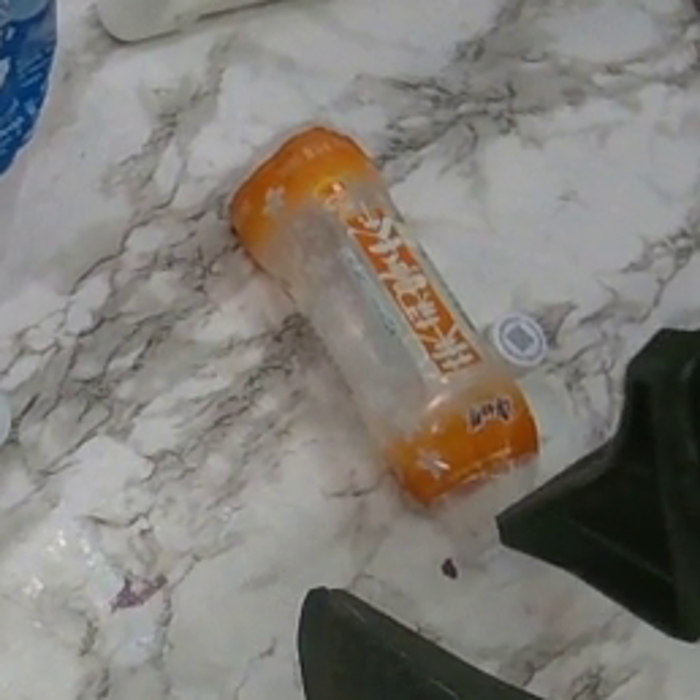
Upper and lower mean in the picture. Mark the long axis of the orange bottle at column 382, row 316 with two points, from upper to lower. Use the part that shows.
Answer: column 272, row 152 and column 494, row 483
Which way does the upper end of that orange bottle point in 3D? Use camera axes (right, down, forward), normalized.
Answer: [-0.52, -0.82, 0.25]
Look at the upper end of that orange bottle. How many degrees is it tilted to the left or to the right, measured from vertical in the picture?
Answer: 34° left.
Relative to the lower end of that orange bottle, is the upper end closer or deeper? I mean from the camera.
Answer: Deeper.
